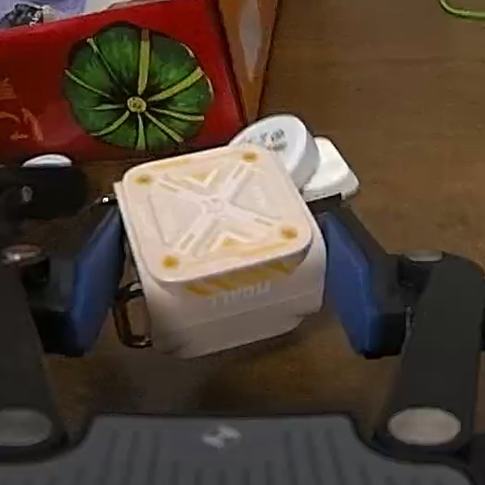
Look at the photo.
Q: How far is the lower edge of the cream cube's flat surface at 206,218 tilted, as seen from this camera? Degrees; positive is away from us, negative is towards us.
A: -46
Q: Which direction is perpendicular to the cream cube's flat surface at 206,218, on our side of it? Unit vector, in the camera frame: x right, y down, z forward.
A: x=-0.06, y=-0.70, z=-0.72
